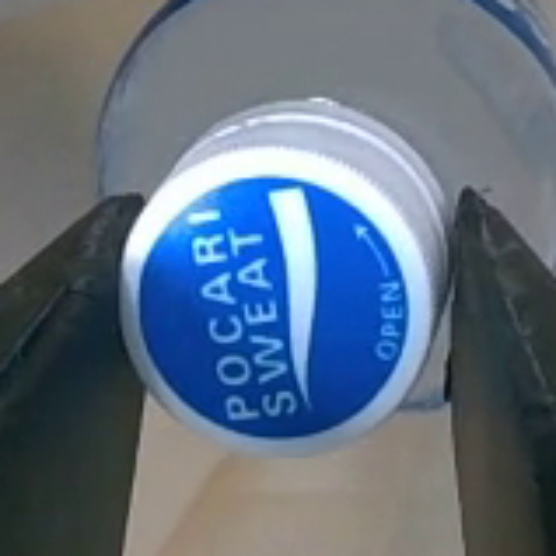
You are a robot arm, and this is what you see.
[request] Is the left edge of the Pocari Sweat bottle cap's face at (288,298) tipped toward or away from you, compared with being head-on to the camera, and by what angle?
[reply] away by 7 deg
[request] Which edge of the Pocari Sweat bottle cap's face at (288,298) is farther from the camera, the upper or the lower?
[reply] lower
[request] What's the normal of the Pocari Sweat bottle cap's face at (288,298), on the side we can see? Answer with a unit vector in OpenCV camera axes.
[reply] x=-0.13, y=0.27, z=-0.95
